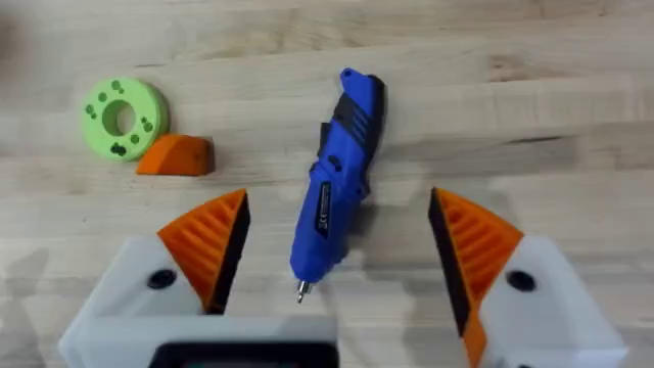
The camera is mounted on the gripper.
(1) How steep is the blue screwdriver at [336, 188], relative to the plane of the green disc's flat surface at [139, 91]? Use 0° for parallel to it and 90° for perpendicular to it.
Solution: 3 degrees.
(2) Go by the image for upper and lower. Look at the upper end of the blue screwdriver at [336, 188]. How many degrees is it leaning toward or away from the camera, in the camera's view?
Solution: 0 degrees.
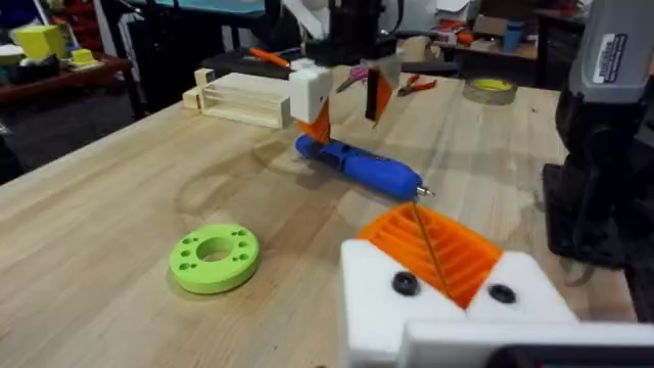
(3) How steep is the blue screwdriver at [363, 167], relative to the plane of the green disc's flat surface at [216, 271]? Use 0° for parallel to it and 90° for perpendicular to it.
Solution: 2 degrees.
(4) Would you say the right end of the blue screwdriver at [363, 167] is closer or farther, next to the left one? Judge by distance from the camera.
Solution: Closer.
